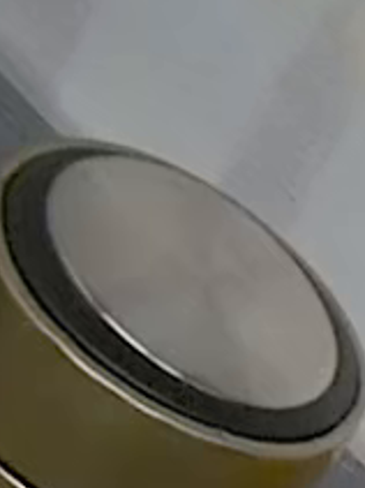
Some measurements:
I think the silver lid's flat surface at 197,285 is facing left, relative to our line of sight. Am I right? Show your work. Normal (right, down, forward): (0.42, -0.71, -0.56)
Result: No
